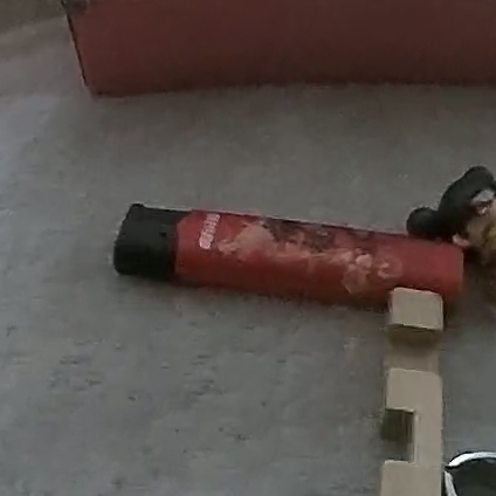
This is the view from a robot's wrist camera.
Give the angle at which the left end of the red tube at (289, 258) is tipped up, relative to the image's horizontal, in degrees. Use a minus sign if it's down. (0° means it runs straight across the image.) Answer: 6
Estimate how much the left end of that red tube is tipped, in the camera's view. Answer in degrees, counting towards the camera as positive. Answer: -4
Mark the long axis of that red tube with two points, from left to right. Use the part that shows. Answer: (114, 241) and (463, 280)
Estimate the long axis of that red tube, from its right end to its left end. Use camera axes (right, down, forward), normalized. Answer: x=-0.99, y=-0.10, z=0.12
